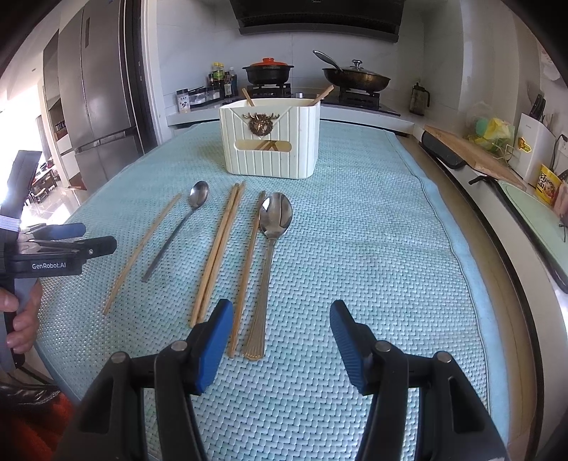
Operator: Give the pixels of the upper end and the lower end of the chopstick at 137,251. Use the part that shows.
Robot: 180,192 and 103,314
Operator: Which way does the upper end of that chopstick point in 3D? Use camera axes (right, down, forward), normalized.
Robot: (0.06, -0.64, 0.77)
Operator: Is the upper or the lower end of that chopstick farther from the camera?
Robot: Upper
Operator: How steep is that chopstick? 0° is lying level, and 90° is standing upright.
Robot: 1°
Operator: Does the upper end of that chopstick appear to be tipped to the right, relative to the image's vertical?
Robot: Yes
